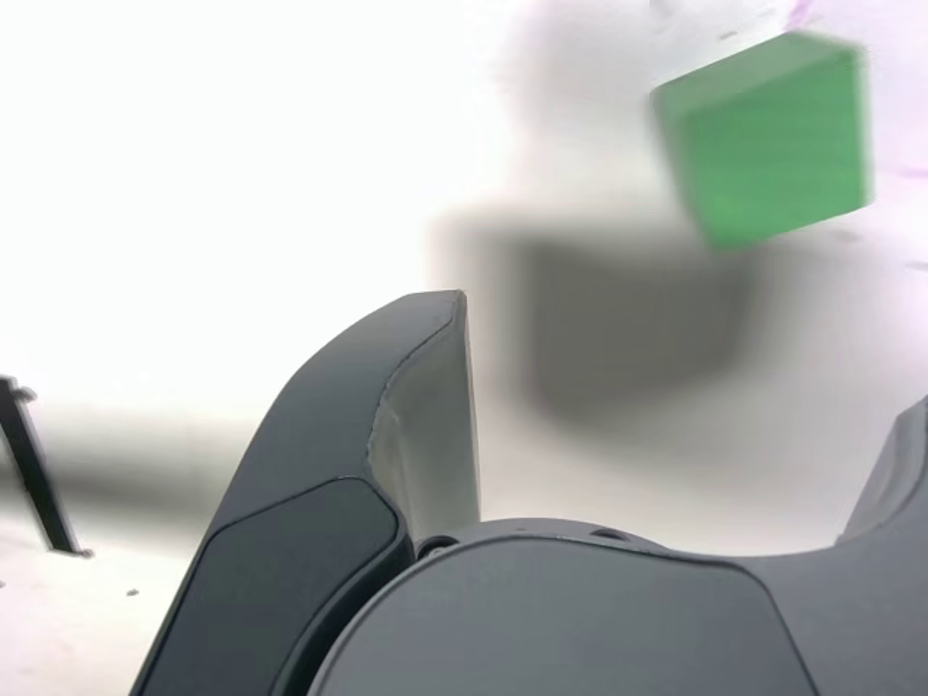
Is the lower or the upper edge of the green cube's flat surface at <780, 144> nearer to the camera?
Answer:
the upper edge
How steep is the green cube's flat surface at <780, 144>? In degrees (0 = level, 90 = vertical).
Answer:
4°
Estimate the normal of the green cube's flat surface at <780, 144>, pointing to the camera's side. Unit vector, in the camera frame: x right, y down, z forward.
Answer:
(-0.19, 0.56, -0.81)
